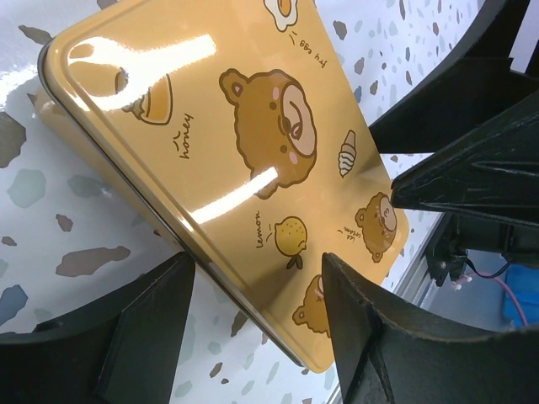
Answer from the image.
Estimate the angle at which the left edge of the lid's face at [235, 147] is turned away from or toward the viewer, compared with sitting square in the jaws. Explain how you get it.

Normal (right, down, forward): x=0.62, y=0.06, z=-0.78
Line between the fingertips: x=1.00, y=0.00, z=0.00
Result: toward by 39°

